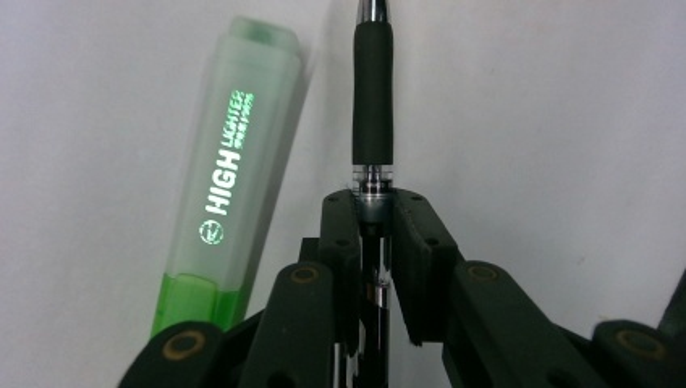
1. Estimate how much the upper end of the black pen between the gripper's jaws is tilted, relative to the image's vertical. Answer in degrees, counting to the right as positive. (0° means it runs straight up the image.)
-1
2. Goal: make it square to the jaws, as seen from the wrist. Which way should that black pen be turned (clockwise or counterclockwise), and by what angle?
turn it 2° CW
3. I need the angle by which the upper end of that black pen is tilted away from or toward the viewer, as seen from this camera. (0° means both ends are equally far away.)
11° toward
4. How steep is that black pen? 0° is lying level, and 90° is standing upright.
4°
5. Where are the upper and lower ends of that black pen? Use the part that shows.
x=370, y=0 and x=377, y=387
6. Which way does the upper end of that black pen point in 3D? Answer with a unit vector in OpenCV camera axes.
x=-0.03, y=-0.99, z=-0.14
